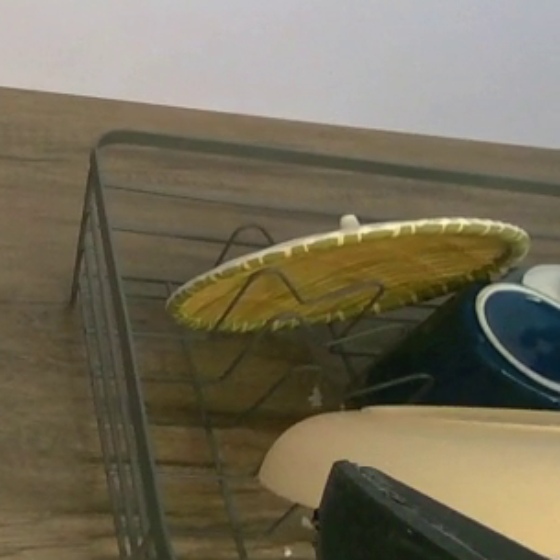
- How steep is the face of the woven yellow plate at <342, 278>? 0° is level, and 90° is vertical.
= 71 degrees
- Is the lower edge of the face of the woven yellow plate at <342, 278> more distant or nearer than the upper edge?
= more distant
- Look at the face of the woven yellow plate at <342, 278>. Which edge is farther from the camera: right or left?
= the right edge
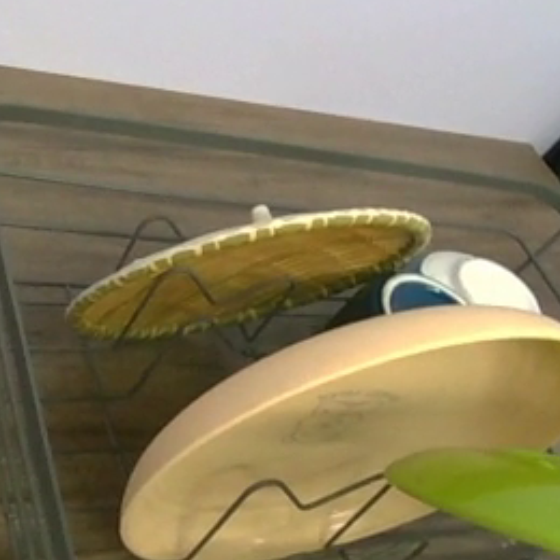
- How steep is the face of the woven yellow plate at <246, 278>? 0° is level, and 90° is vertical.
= 71 degrees
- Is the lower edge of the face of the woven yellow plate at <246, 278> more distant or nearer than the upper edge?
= more distant
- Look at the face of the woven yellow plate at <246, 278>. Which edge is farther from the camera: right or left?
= the right edge
